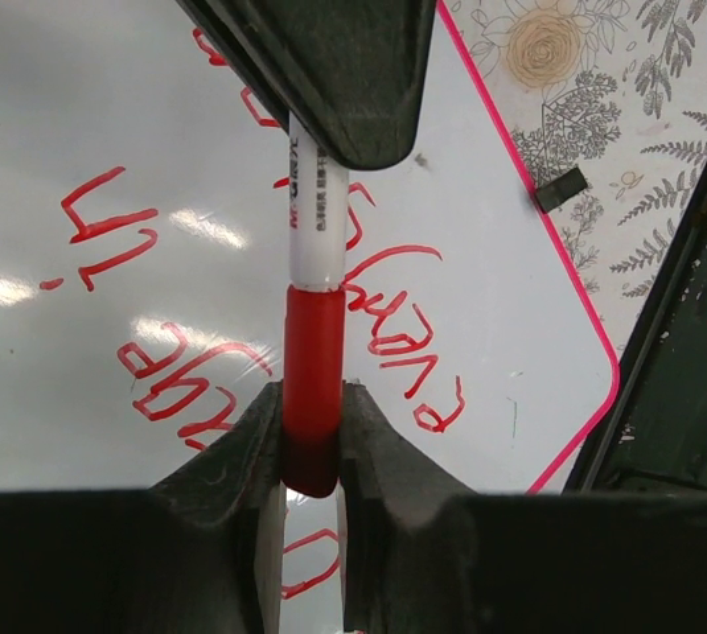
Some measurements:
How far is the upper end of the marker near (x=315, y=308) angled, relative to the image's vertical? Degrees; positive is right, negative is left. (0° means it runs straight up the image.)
2
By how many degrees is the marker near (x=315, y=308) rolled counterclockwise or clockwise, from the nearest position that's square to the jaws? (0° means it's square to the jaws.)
2° clockwise.
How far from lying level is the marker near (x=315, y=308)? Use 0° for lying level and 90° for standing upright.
5°.
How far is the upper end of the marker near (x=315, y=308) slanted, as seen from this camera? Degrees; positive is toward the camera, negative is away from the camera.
18
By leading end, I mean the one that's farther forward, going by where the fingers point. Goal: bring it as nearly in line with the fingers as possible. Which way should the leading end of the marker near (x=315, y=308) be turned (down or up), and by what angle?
Turn it 57° down.
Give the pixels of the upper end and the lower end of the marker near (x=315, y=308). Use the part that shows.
(x=321, y=117) and (x=310, y=497)
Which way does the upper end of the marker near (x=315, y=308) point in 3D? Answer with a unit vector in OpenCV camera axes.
[0.05, -0.96, -0.29]
